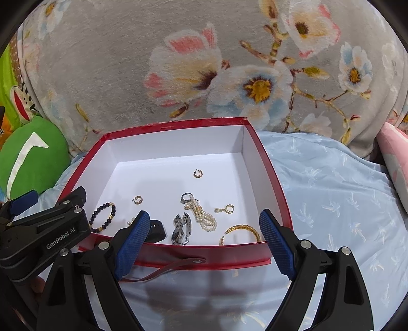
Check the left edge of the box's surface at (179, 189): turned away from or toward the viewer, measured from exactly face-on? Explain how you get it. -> Normal (right, down, forward): x=-0.08, y=-0.74, z=-0.67
Result: Away from the viewer.
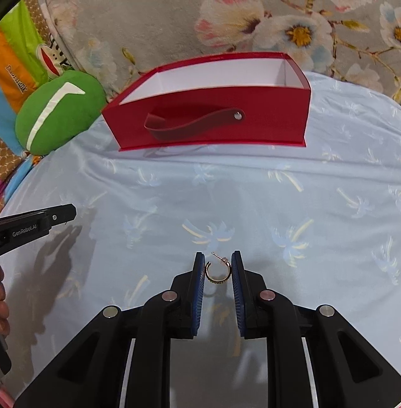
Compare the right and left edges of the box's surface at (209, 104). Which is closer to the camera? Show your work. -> Normal (right, down, forward): x=-0.21, y=0.81, z=-0.54
Result: The right edge.
